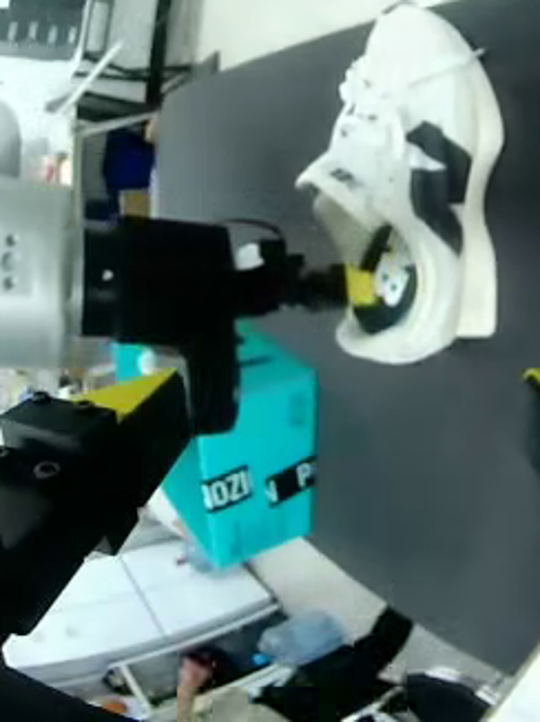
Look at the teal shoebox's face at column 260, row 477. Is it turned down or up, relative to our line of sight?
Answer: down
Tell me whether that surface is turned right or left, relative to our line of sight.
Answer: right
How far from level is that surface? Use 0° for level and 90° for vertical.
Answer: 89°
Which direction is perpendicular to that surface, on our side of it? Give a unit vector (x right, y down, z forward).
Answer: (0.54, 0.37, -0.75)
